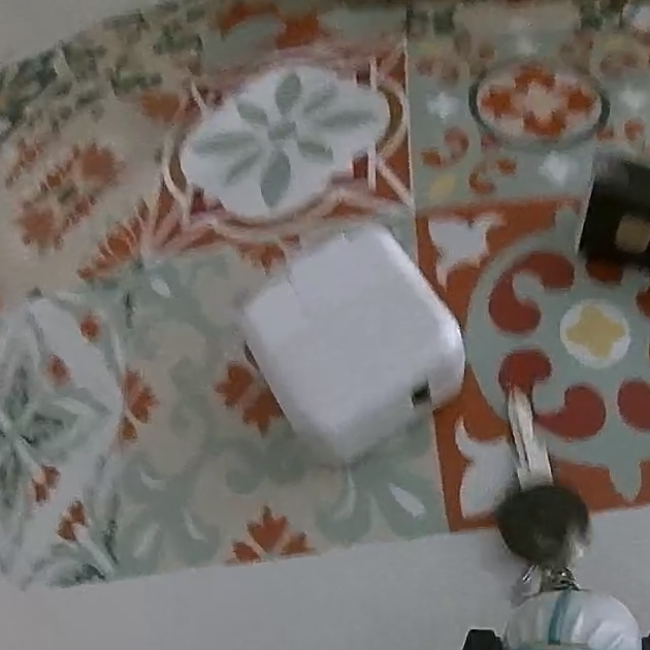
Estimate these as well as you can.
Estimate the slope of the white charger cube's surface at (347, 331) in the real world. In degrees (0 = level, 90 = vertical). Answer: 2 degrees
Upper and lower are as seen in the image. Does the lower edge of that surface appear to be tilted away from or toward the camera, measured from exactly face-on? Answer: Toward the camera
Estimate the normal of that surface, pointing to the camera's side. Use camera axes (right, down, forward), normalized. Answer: [-0.23, -0.46, -0.86]
